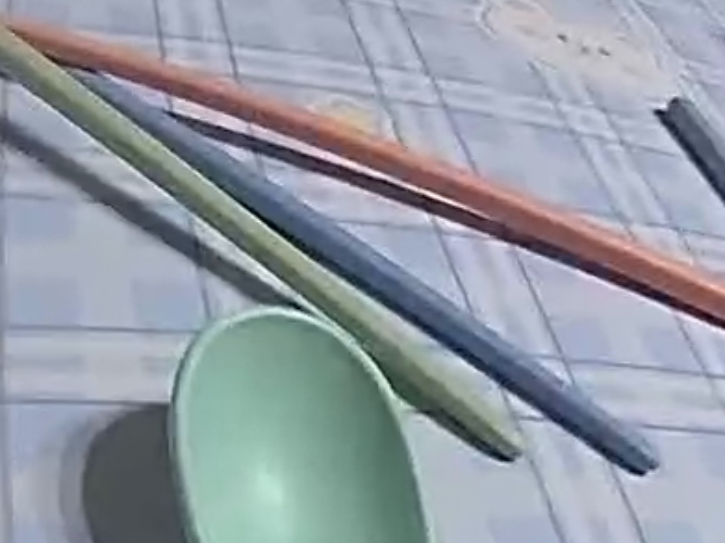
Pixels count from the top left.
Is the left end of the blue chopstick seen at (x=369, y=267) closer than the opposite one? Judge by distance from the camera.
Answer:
no
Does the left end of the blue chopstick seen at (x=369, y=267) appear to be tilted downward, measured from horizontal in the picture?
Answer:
no
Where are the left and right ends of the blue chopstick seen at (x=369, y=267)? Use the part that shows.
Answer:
(x=79, y=76) and (x=651, y=473)
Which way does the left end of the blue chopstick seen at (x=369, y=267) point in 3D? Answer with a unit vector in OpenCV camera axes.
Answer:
x=-0.79, y=-0.56, z=0.26
